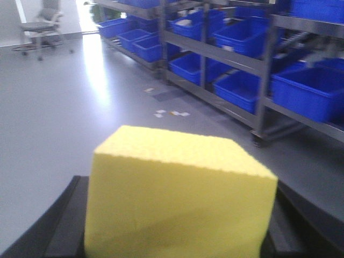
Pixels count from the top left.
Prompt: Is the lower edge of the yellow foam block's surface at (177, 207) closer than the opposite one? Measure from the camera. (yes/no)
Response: no

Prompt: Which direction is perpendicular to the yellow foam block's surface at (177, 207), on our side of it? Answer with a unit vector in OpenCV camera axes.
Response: (0.03, 0.29, -0.96)

